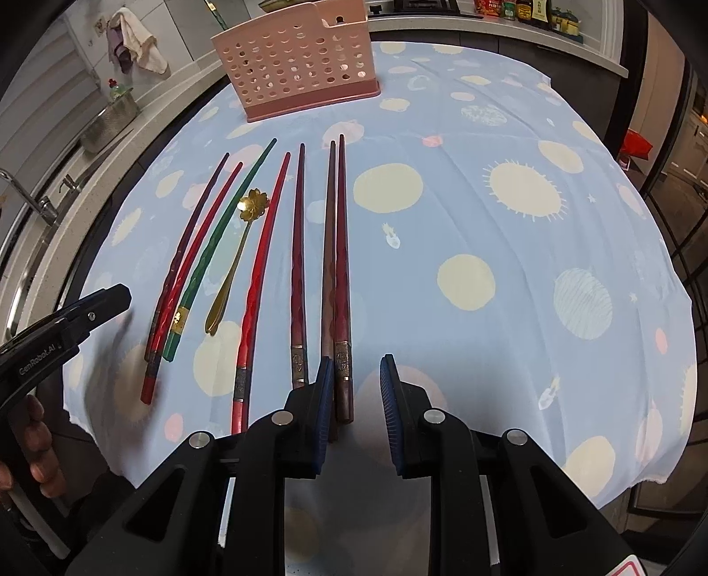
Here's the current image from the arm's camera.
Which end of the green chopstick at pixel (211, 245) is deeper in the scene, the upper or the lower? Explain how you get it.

Ends: upper (275, 138); lower (166, 360)
Axis, lower to upper (right, down, forward): x=0.18, y=-0.88, z=0.45
Result: the upper end

